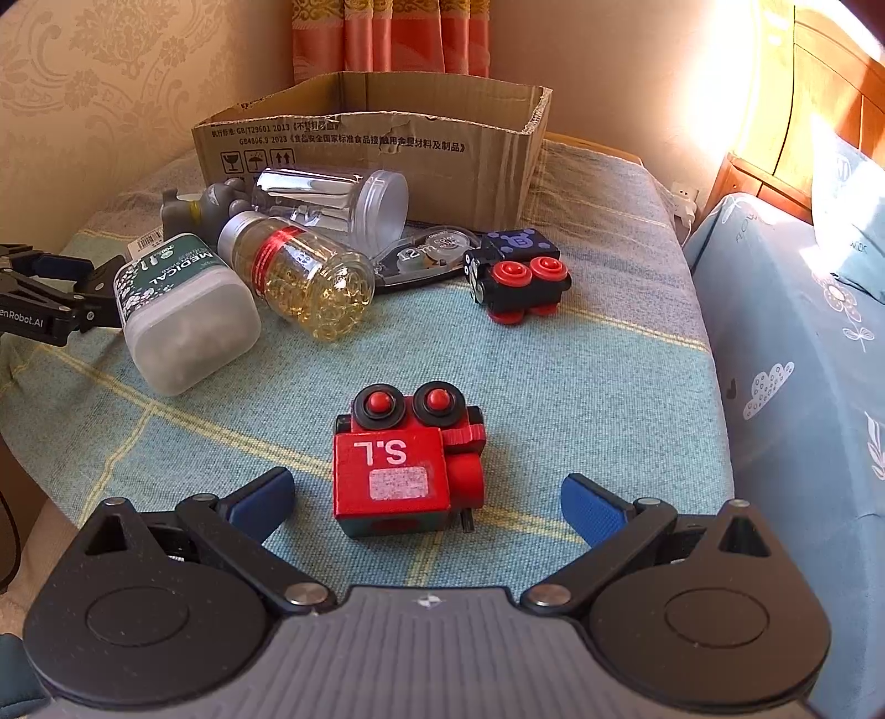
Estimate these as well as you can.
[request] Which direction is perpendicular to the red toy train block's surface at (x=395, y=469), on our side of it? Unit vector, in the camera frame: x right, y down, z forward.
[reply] (0.08, -0.61, -0.79)
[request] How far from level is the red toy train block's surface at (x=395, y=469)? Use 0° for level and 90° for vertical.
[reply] 4°
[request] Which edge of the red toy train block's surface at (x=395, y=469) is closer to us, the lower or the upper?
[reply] The lower edge
